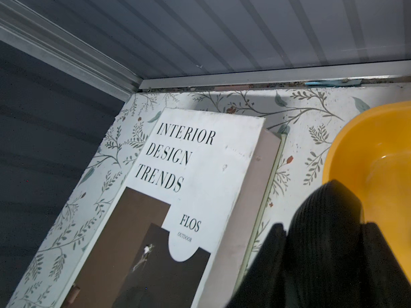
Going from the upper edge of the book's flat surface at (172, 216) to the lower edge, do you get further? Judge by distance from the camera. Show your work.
Normal (right, down, forward): [-0.70, -0.33, -0.64]
Result: No.

